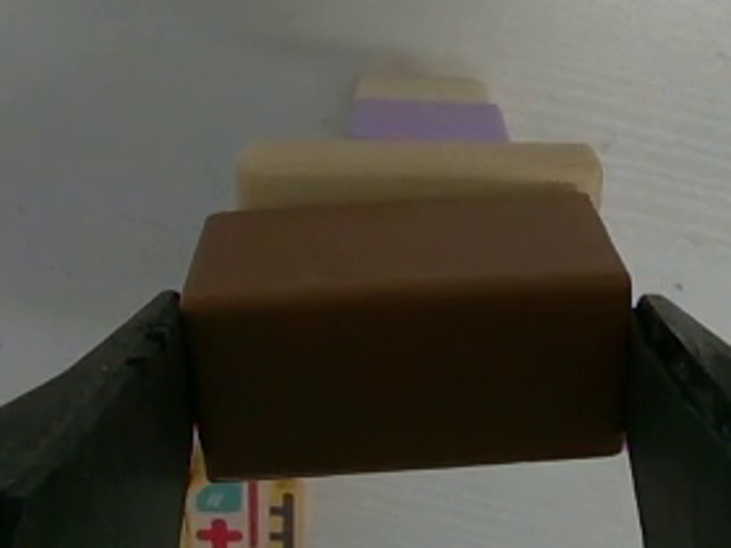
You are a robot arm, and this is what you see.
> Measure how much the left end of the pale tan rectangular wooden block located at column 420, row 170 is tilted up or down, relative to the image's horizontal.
2° down
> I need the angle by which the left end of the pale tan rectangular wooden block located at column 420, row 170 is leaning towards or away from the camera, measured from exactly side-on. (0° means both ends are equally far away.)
3° towards
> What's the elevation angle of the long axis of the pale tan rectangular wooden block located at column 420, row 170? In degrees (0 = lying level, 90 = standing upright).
3°
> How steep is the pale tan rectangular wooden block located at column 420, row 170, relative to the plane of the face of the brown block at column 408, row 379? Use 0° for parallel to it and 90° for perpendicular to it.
3°
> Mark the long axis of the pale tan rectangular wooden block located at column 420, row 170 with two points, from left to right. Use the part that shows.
column 238, row 176 and column 601, row 164
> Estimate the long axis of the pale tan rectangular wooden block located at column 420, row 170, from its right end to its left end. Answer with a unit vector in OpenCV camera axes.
[-1.00, 0.04, 0.00]
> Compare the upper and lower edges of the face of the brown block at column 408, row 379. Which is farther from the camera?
Lower
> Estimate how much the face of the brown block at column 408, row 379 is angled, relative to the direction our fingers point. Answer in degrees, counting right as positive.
1
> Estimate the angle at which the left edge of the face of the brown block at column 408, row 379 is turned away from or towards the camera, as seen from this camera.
0°
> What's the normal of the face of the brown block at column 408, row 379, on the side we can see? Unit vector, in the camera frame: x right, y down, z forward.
[-0.04, 0.45, -0.89]
